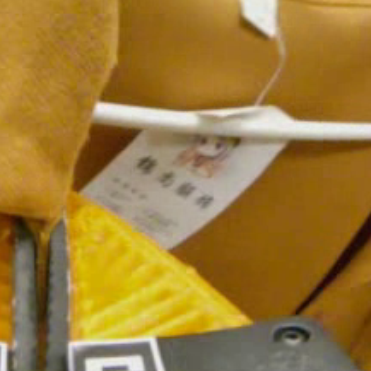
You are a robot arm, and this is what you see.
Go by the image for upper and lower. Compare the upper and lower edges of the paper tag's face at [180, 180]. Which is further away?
the lower edge
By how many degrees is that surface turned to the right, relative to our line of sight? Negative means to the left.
11
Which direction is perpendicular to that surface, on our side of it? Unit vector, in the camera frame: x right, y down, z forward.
[0.18, 0.44, -0.88]
